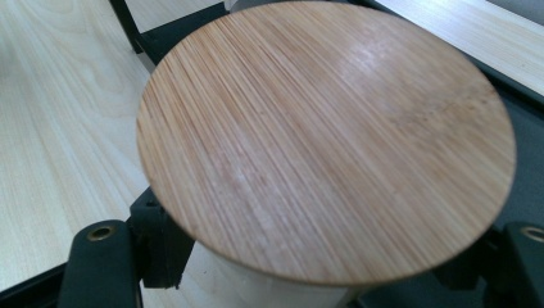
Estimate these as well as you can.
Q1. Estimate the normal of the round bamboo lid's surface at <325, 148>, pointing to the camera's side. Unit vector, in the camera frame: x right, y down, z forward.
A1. (-0.01, -0.51, -0.86)

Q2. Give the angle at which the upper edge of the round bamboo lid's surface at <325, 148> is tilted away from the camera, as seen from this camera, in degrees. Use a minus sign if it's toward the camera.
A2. 32

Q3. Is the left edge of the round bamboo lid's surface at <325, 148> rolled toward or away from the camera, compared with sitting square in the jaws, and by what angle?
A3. 1 degree away

